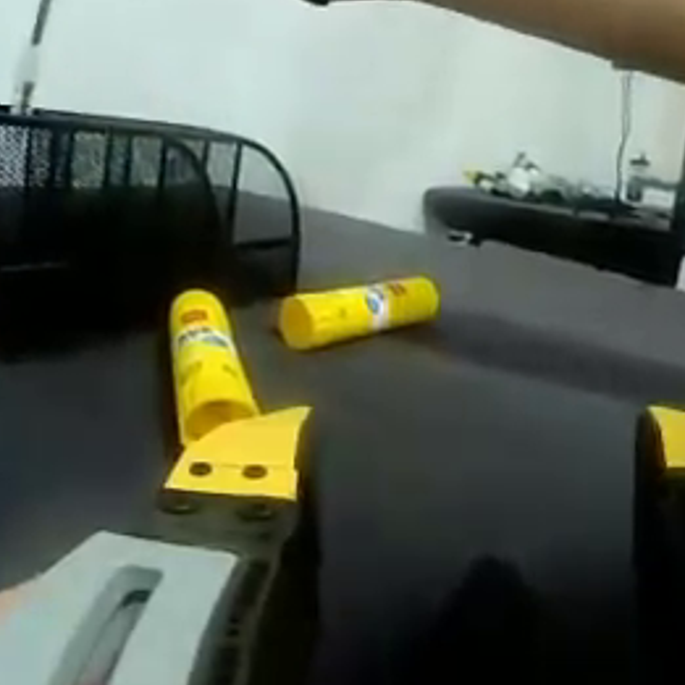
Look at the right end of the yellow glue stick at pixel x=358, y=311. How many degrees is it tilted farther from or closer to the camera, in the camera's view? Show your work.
Ends: right x=437, y=294; left x=278, y=326
Axis, left to right (right, down, forward): (0.73, -0.19, 0.65)
Result: 44 degrees farther
